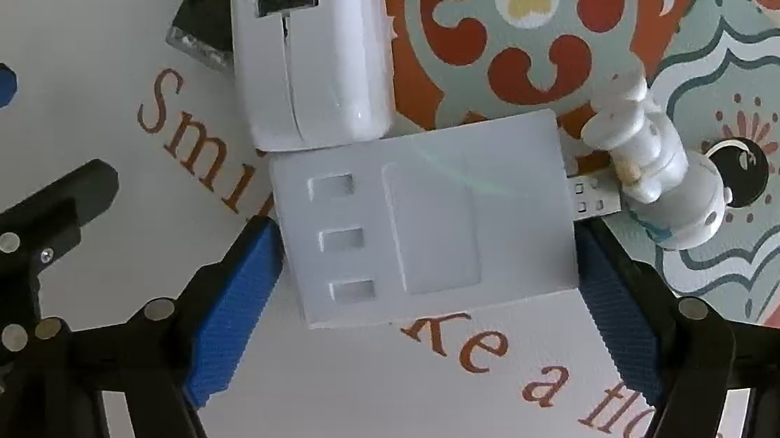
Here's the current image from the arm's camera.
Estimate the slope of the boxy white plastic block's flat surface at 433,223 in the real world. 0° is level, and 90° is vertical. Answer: 2°.
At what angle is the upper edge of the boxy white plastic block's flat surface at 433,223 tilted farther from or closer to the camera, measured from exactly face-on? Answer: Closer by 9°.
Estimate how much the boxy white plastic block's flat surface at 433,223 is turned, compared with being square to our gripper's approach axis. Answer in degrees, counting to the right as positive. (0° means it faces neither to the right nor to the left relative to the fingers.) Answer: -4
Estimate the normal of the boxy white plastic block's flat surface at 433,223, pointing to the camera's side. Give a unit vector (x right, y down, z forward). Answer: [-0.13, 0.15, -0.98]
